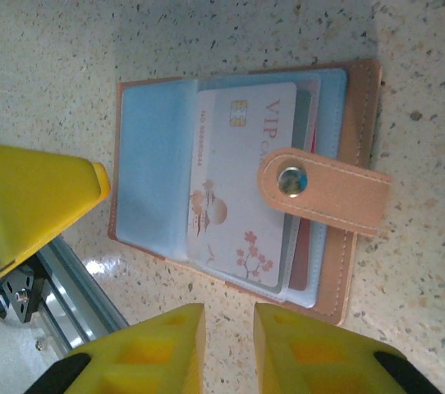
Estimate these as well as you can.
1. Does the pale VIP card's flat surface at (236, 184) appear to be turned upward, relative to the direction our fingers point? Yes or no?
Yes.
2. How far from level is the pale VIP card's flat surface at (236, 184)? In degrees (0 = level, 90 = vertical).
2 degrees.
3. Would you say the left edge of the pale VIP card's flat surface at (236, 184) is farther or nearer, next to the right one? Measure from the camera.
Farther.
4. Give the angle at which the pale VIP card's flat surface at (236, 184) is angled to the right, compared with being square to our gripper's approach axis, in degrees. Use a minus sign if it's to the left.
-40
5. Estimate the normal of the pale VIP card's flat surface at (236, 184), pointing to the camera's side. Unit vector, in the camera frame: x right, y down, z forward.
[-0.62, 0.00, -0.78]
